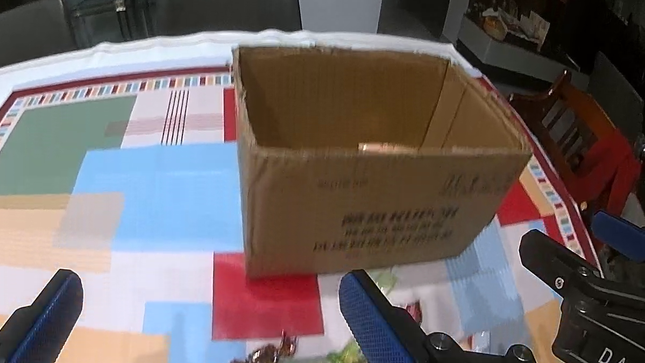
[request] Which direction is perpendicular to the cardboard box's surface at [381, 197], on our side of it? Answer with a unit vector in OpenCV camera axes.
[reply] x=0.20, y=0.74, z=-0.65
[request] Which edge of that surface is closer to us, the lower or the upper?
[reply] The upper edge.
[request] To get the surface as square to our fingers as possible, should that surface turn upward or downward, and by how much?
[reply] Turn it 32 degrees upward.
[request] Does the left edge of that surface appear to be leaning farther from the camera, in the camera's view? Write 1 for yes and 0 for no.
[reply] 0
